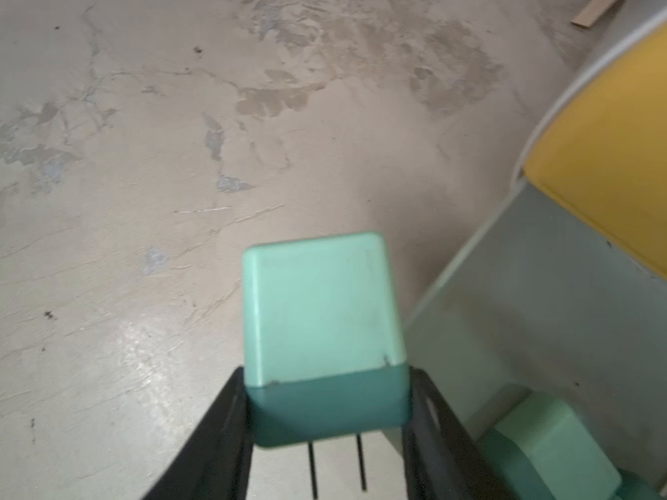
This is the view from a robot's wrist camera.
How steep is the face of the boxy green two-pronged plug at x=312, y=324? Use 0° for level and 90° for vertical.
4°.
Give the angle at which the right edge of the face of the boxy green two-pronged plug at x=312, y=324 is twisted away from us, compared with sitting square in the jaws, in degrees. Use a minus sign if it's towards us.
4
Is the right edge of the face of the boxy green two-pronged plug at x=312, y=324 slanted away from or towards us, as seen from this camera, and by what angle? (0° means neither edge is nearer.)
1° away.
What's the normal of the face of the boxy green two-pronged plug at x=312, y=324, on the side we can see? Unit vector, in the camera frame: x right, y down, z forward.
x=0.07, y=-0.19, z=-0.98
